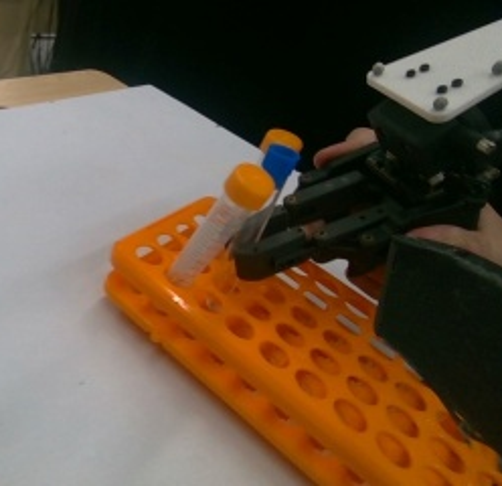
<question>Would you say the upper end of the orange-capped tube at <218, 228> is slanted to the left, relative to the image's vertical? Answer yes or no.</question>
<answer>no</answer>
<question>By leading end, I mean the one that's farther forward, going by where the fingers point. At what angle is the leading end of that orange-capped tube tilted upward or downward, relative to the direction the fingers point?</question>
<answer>downward by 56 deg</answer>
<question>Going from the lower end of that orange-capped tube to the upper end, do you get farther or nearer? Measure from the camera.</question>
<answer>nearer</answer>
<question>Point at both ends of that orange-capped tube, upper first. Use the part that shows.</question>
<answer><264, 169> and <174, 283></answer>
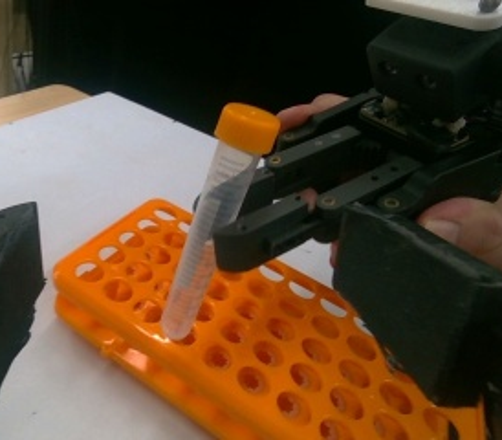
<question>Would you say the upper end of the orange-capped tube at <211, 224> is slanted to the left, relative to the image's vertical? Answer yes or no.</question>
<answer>no</answer>
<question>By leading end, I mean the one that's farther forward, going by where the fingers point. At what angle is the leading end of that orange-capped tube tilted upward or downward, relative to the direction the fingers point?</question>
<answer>downward by 71 deg</answer>
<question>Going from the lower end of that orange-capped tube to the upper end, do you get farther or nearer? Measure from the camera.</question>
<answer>nearer</answer>
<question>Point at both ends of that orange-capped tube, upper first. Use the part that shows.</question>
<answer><256, 107> and <167, 339></answer>
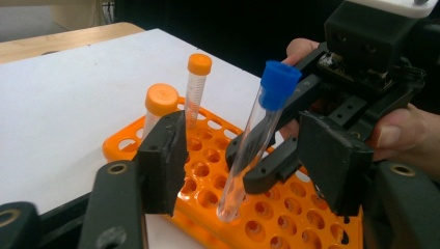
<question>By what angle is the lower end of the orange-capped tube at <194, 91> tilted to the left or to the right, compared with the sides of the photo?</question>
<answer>to the left by 9 deg</answer>
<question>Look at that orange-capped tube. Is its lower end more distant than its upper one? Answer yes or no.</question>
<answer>yes</answer>
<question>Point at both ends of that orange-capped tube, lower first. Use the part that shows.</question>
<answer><188, 128> and <201, 53></answer>
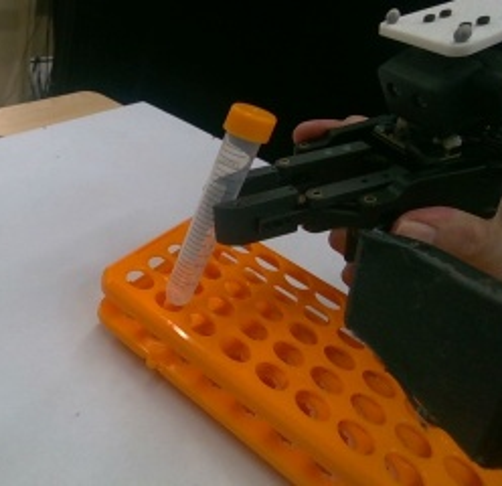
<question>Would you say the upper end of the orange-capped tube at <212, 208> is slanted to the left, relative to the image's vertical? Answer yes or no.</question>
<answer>no</answer>
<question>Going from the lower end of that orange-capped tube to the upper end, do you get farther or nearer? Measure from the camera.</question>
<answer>nearer</answer>
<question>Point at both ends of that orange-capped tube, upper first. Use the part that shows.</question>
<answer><255, 106> and <172, 304></answer>
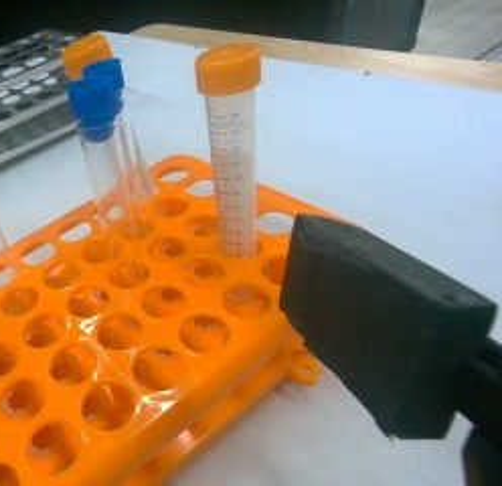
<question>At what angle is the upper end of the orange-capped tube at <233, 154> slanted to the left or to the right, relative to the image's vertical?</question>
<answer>to the left by 3 deg</answer>
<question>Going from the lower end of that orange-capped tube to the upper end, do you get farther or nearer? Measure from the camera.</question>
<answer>nearer</answer>
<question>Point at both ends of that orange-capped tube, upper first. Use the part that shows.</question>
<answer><227, 45> and <238, 256></answer>
